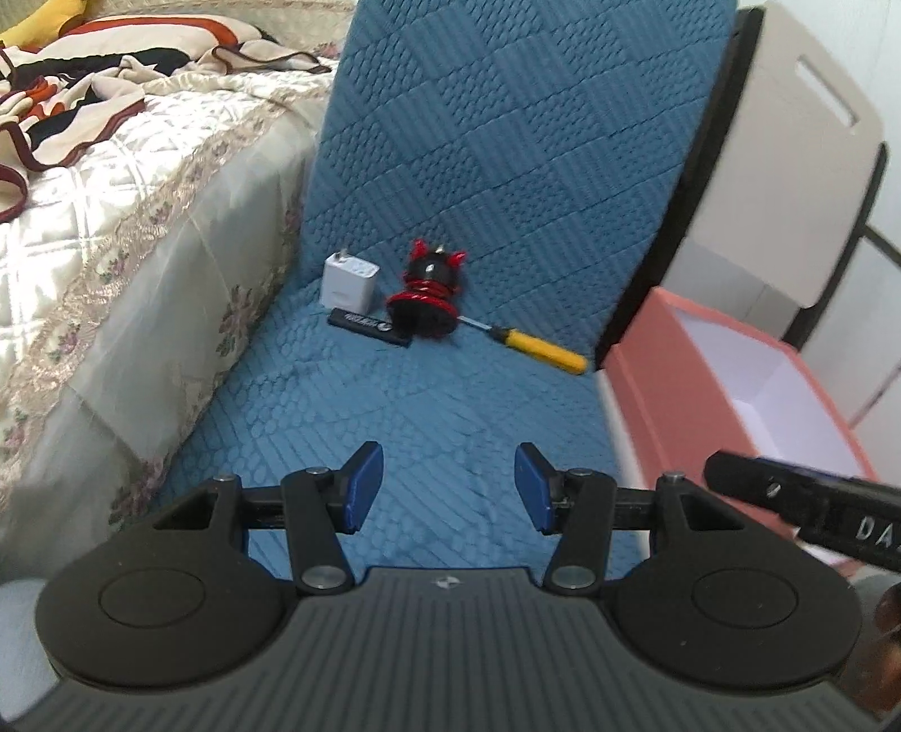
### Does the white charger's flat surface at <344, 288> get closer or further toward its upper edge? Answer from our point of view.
Closer

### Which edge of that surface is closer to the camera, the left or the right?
Right

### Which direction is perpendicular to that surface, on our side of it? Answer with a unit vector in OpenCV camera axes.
[-0.24, 0.54, -0.81]

